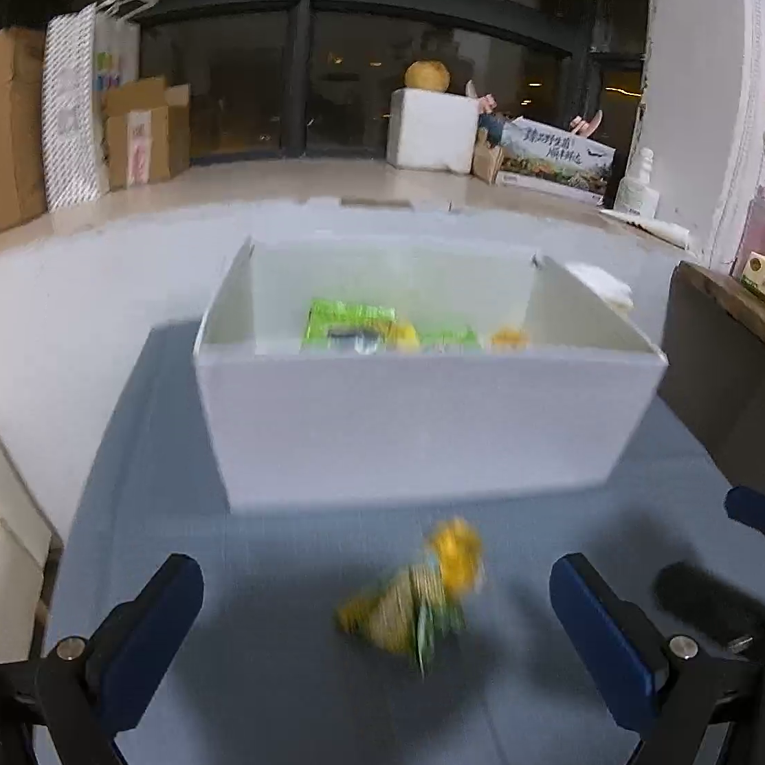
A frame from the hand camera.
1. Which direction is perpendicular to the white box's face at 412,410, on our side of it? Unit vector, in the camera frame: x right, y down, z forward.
x=0.14, y=0.59, z=-0.79
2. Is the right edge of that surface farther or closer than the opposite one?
Farther.
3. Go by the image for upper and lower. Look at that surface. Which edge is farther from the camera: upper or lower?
Lower.
